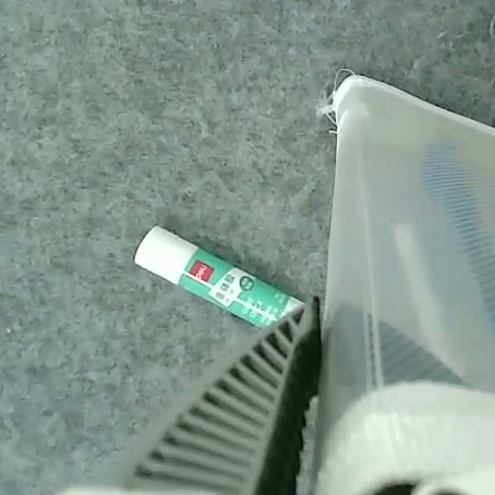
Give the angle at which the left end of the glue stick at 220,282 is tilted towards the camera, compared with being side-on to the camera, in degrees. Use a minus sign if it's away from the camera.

-7

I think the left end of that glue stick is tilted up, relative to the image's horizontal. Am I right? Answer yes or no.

yes

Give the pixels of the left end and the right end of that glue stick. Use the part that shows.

141,240 and 292,321

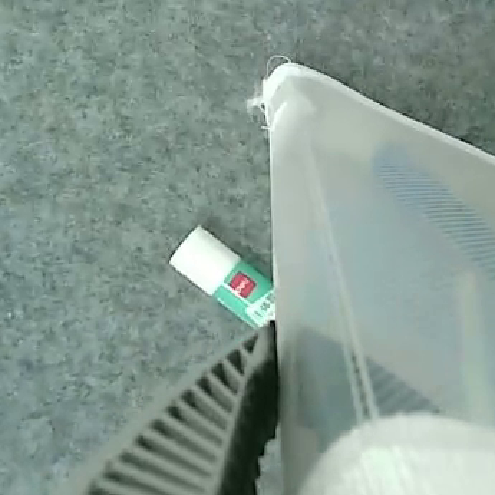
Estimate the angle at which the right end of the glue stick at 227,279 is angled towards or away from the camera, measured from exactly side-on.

towards the camera by 5 deg

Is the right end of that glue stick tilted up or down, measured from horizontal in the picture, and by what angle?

down by 36 deg

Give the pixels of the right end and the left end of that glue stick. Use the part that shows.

274,313 and 180,245

